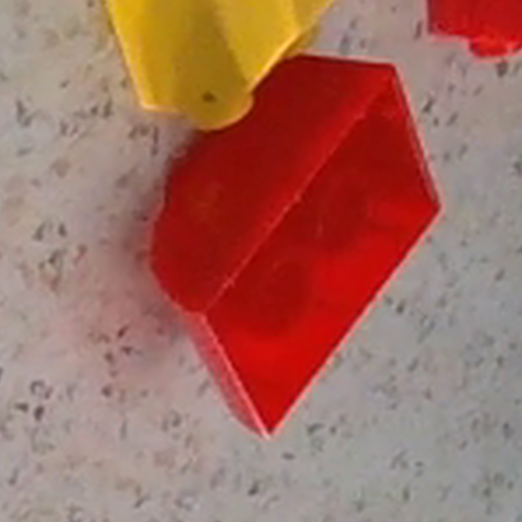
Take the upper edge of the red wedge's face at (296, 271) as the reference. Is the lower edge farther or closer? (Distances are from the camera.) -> Farther.
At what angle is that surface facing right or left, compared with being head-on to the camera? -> 49 deg right.
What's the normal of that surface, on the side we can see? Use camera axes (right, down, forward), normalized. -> [0.74, 0.13, -0.66]
